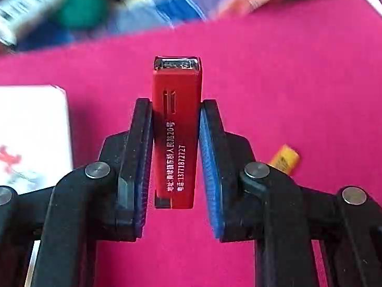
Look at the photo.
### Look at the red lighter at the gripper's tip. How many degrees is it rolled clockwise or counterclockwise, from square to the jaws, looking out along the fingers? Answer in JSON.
{"direction": "clockwise", "degrees": 1}

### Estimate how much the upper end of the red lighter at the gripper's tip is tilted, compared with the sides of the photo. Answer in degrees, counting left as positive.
-3

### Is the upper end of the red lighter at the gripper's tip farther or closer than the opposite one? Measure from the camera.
closer

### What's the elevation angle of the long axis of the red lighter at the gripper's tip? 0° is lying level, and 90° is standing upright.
66 degrees

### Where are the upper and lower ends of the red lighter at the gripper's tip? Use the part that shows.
180,56 and 173,209

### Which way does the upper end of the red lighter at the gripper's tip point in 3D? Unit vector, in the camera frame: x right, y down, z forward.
[0.06, -0.74, -0.67]

